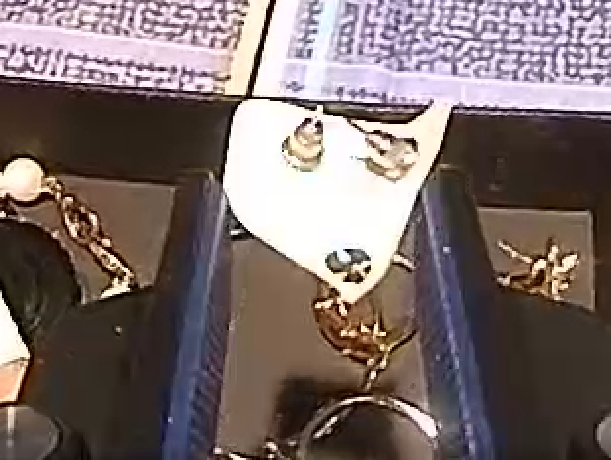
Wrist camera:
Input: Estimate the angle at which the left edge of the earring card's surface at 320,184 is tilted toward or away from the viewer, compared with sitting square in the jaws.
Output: 0 degrees
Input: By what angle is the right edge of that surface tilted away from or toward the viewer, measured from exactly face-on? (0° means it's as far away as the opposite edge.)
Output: away by 1 degree
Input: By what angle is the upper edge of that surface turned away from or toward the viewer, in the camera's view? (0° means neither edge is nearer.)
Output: away by 20 degrees
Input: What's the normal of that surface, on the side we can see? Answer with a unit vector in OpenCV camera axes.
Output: [0.01, -0.30, -0.95]
